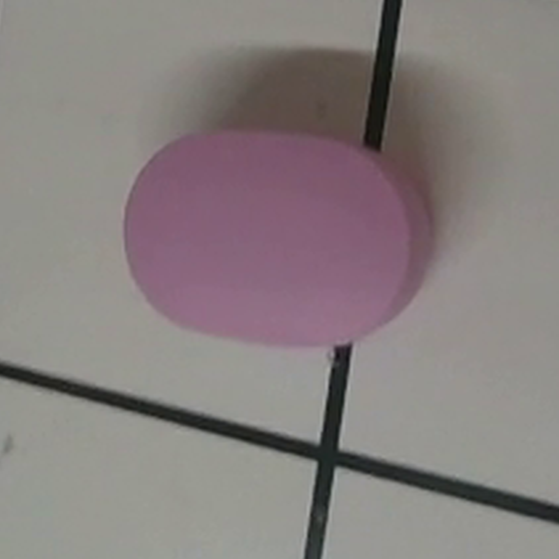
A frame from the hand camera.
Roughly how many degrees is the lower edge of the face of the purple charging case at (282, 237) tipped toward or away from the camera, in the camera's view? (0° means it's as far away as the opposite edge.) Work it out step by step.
Normal (right, down, forward): x=-0.38, y=0.12, z=-0.92
Result: 5 degrees away
